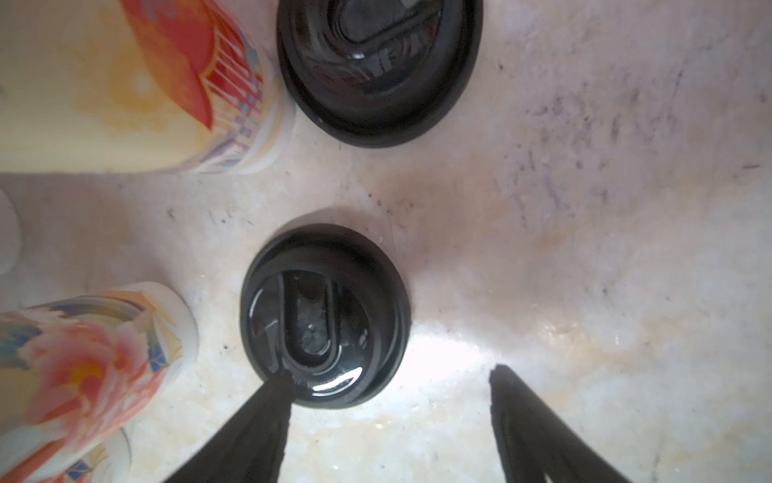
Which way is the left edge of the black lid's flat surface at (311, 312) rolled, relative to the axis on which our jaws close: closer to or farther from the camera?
Farther.
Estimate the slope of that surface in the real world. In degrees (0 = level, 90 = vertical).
6 degrees.
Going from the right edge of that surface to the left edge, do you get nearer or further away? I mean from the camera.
Further away.
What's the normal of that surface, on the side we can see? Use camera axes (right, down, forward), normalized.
(-0.20, 0.05, -0.98)
